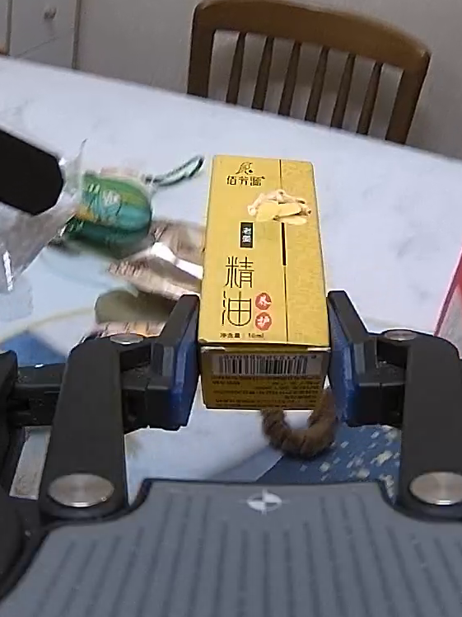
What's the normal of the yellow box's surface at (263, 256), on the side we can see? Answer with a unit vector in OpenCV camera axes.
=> x=0.00, y=-0.63, z=-0.78
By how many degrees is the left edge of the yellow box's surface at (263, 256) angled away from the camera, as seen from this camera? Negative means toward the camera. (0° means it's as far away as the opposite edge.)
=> -3
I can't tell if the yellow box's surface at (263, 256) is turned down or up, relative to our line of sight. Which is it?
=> up
